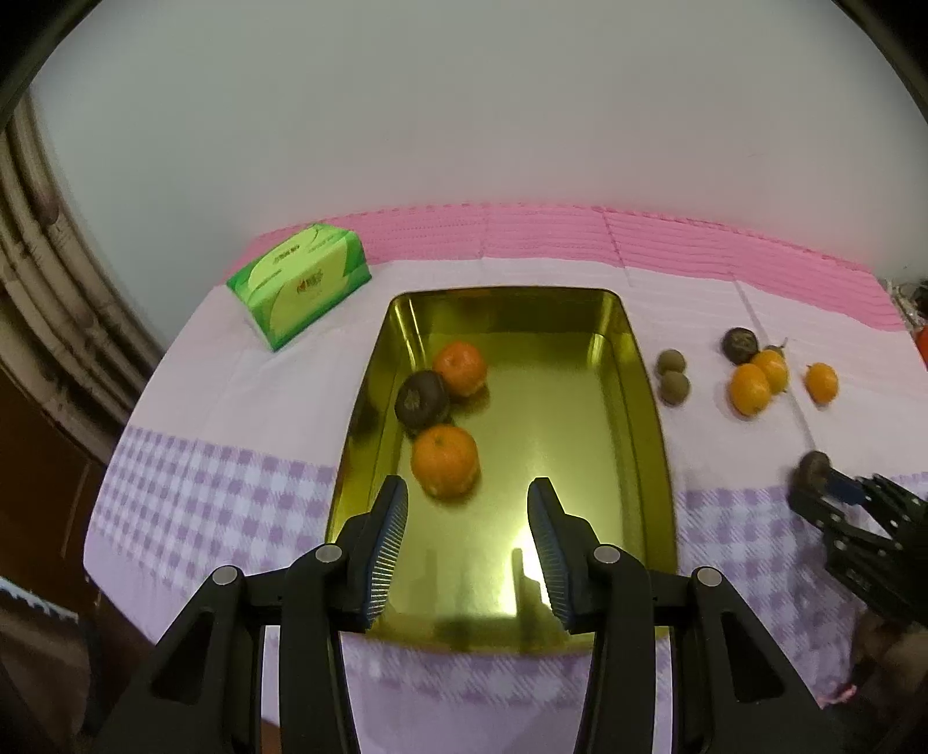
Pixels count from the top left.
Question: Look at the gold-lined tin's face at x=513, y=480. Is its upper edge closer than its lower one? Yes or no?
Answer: no

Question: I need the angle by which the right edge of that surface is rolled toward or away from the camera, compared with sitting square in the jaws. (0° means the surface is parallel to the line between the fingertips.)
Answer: toward by 7 deg

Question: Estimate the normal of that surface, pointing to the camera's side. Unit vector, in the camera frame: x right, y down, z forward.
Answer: x=-0.10, y=-0.61, z=-0.79

